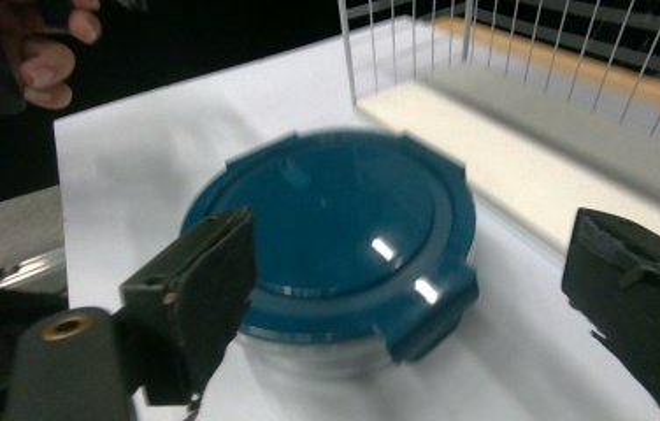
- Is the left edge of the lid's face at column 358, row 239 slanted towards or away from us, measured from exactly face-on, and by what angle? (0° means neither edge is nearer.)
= away by 6°
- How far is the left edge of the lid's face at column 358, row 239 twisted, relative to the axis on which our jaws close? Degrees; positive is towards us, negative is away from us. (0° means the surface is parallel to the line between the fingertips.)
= -3
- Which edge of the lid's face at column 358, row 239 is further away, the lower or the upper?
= upper
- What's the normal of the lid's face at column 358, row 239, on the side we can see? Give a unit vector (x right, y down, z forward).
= [-0.12, -0.72, -0.68]
